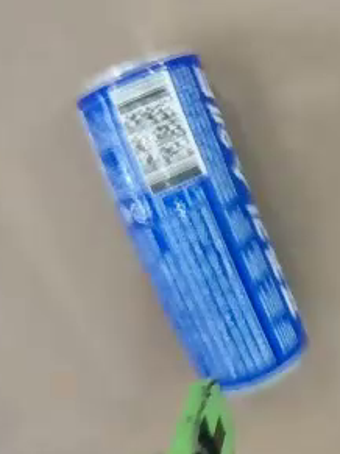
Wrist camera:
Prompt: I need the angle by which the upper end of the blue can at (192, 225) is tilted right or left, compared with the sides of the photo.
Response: 20 degrees left.

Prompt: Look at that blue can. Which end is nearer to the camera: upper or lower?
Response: The upper end.

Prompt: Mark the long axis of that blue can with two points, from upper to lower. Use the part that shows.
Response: (135, 61) and (256, 385)

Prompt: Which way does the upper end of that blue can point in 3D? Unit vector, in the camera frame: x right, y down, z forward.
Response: x=-0.36, y=-0.92, z=-0.16

